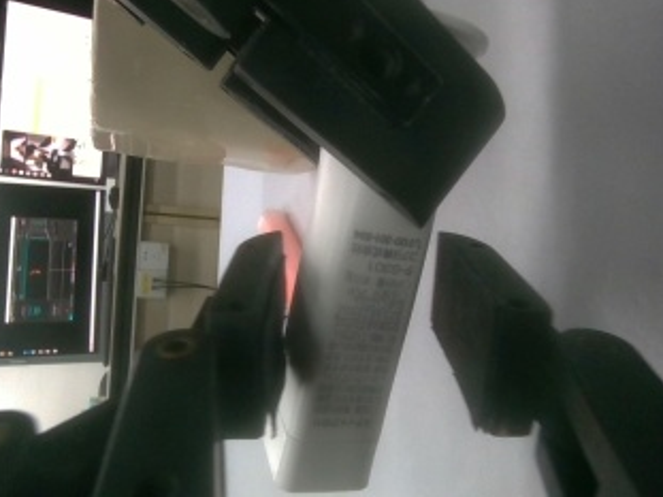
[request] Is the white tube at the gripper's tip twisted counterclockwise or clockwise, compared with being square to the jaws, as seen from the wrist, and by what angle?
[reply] 8° clockwise
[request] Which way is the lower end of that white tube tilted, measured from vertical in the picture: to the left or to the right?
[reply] to the left
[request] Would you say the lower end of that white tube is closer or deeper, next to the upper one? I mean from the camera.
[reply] deeper
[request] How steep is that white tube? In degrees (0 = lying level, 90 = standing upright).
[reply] 0°
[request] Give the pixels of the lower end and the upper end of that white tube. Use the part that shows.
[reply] 320,496 and 375,160
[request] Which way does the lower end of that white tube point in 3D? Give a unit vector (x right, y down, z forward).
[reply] (-0.14, 0.96, 0.24)
